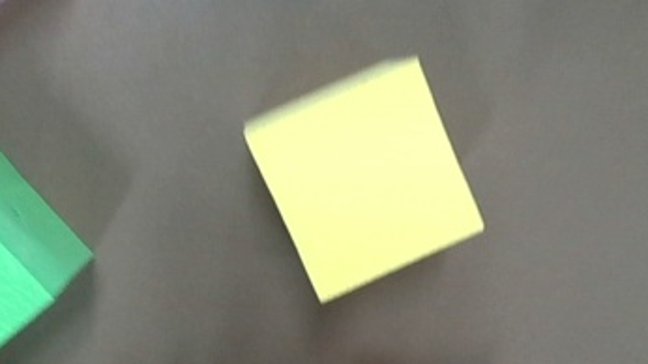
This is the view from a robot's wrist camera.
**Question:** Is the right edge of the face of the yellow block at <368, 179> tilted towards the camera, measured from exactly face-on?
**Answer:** no

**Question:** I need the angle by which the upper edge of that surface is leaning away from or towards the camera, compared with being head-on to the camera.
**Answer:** 9 deg towards the camera

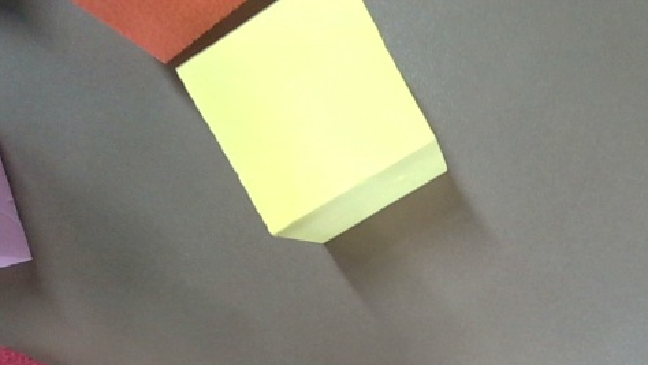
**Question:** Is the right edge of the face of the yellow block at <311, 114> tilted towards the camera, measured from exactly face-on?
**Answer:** yes

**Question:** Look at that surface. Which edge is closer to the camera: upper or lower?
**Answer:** the lower edge

